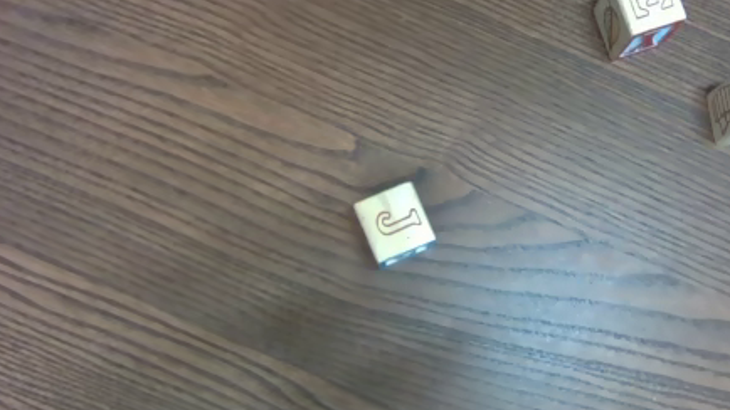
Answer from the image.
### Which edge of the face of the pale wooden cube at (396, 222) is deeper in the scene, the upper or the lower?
the upper edge

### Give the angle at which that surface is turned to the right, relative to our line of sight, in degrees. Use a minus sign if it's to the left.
-4

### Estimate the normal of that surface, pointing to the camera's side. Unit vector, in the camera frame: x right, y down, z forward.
[-0.12, -0.21, -0.97]

